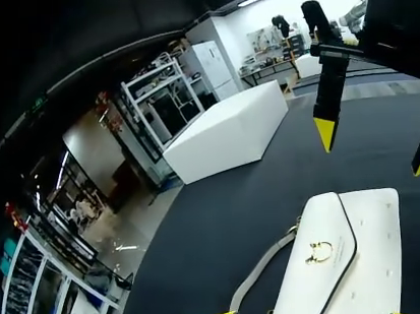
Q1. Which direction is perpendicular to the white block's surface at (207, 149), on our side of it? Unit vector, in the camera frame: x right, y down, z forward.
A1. x=-0.42, y=0.53, z=-0.73

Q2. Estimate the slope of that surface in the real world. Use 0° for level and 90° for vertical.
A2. 88°

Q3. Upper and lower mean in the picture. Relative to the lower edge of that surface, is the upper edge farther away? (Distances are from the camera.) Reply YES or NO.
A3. NO

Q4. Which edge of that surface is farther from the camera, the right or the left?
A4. Left

